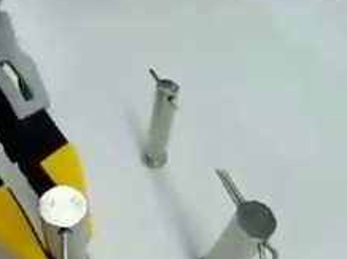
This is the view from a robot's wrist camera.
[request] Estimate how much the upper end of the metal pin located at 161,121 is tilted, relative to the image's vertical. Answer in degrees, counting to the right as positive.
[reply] 11
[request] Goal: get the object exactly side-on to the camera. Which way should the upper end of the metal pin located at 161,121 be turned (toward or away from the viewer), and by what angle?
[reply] turn it away from the viewer by 40°
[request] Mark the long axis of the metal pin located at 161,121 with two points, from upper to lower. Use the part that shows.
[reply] 170,73 and 152,168
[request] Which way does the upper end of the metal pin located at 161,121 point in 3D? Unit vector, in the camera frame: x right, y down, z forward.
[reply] x=0.18, y=-0.74, z=-0.65
